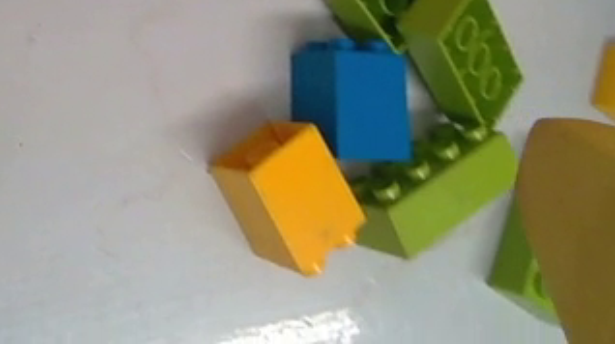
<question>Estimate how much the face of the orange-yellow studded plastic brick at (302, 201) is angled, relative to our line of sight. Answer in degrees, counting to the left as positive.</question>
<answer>-31</answer>
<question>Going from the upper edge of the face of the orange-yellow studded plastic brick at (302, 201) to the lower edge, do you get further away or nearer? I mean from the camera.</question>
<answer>Further away.</answer>
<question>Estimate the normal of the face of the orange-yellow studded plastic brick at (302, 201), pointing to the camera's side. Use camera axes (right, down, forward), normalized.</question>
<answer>[0.51, 0.10, -0.85]</answer>
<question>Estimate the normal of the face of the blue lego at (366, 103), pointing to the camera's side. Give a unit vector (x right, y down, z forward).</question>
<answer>[0.53, 0.10, -0.84]</answer>
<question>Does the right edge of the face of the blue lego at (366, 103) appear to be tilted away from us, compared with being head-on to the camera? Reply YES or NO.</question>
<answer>YES</answer>
